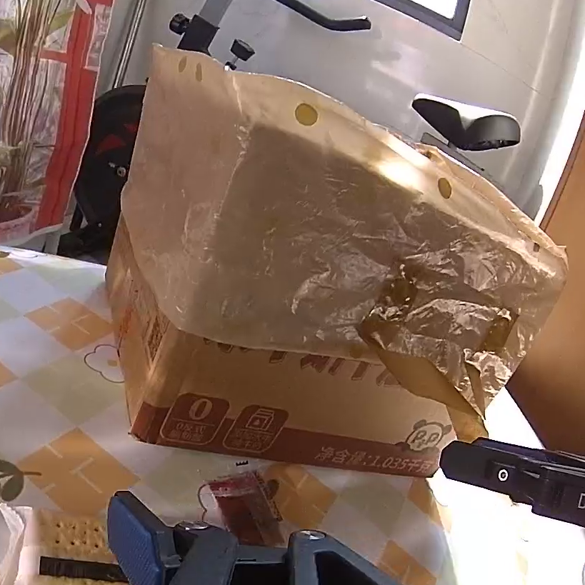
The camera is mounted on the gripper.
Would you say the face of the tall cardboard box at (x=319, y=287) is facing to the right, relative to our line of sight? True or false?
true

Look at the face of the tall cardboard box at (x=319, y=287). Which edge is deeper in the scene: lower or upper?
the lower edge

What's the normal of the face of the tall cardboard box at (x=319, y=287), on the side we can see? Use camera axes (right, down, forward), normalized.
x=0.31, y=0.55, z=-0.77

